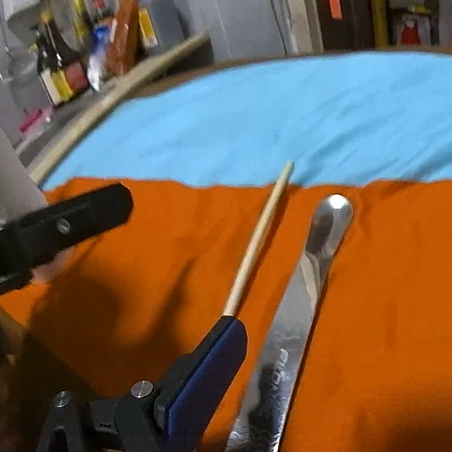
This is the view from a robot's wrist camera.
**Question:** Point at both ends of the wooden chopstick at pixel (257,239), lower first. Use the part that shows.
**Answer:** (227,318) and (291,161)

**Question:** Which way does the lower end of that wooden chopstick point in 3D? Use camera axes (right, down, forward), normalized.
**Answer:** [-0.39, 0.76, -0.52]

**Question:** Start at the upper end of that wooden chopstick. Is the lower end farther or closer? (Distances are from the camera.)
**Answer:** closer

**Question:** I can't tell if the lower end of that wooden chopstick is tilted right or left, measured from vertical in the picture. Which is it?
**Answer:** left

